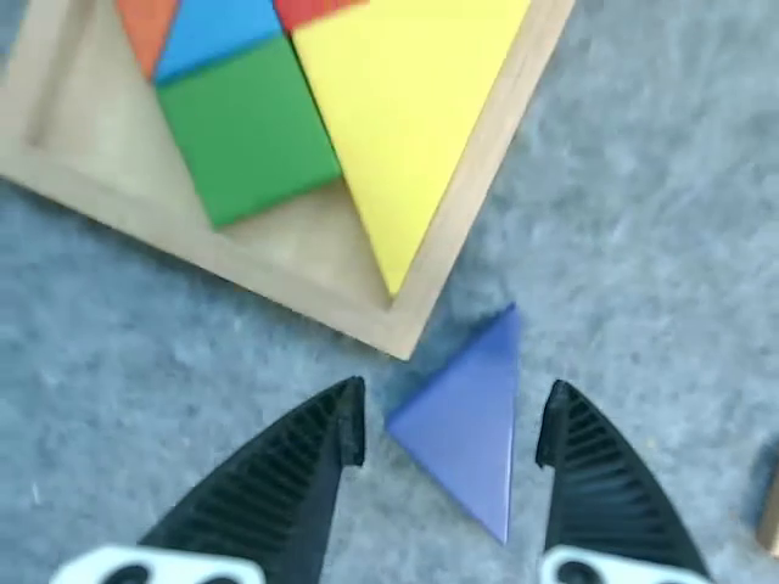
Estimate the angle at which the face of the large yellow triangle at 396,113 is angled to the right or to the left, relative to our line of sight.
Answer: 0 degrees
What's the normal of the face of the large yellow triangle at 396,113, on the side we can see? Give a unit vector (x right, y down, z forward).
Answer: x=-0.01, y=0.12, z=-0.99
